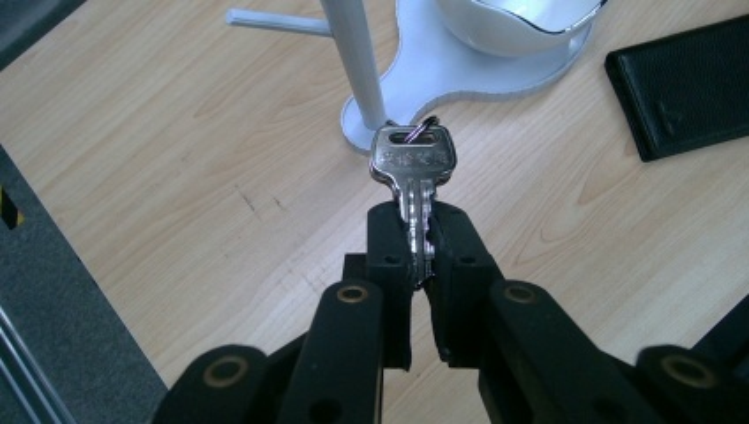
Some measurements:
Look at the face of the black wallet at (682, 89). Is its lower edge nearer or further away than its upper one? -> Nearer
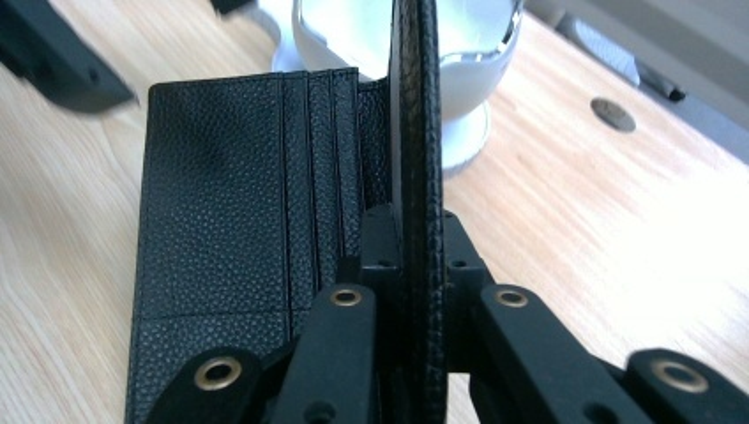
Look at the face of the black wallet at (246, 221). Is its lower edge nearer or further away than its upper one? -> Nearer
